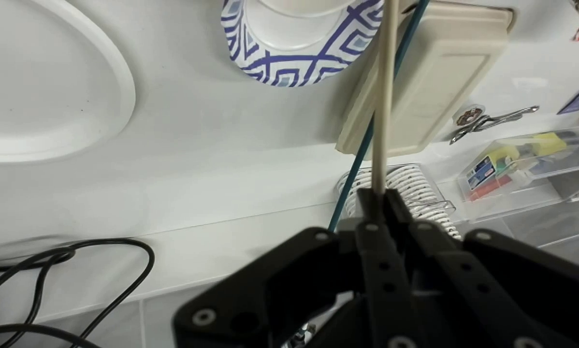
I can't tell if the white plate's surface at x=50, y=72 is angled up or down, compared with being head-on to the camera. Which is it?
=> Down.
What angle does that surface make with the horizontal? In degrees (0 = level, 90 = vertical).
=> 0 deg.
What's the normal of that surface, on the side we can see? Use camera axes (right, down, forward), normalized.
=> (0.26, 0.83, -0.49)
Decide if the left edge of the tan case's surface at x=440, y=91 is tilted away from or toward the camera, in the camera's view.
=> Toward.
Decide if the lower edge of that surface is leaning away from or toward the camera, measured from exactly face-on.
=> Away.
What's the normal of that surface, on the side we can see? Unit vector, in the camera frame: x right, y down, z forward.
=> (0.30, 0.82, -0.49)
